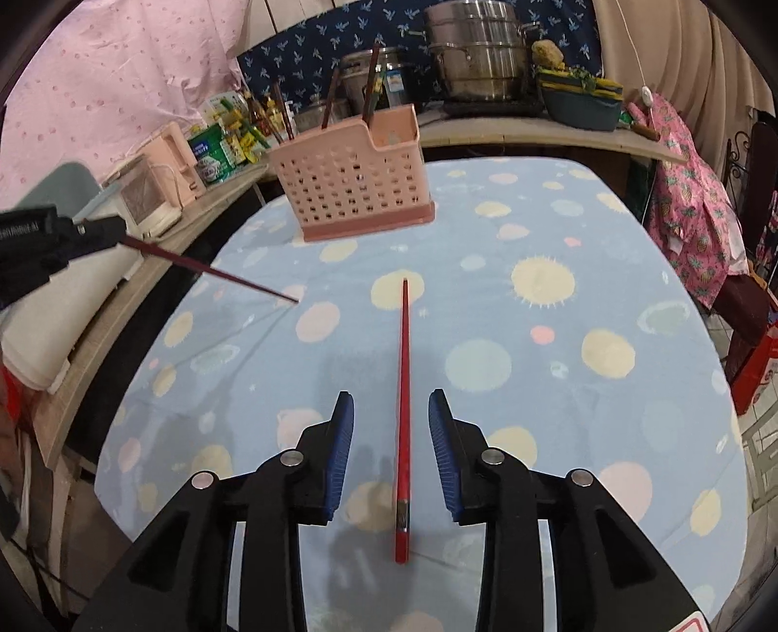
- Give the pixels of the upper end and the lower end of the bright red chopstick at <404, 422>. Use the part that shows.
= <405, 278> and <401, 564>
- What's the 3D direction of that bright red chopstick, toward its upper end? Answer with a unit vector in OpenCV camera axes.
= (0.04, -0.71, 0.70)
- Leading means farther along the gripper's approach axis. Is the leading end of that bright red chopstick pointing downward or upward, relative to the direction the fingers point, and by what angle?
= 32 degrees upward
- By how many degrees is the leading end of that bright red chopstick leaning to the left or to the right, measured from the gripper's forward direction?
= 2 degrees to the right
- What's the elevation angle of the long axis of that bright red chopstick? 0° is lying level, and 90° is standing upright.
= 1 degree
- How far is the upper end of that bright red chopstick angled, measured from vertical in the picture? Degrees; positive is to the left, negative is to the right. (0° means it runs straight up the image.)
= -1
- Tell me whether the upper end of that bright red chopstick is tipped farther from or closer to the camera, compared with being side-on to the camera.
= farther from the camera
